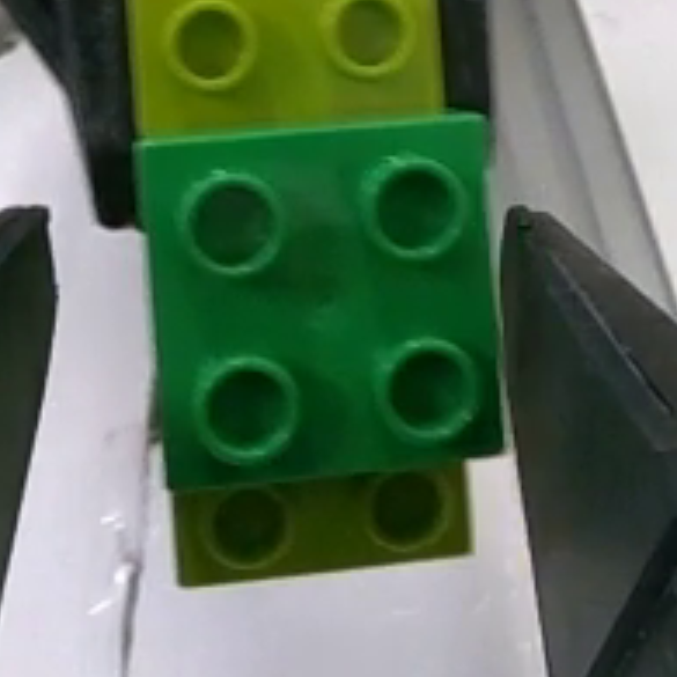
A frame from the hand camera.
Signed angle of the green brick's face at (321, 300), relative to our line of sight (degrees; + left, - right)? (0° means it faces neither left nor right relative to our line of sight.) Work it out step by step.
Normal (right, down, forward): x=0.02, y=0.23, z=-0.97
Result: -1

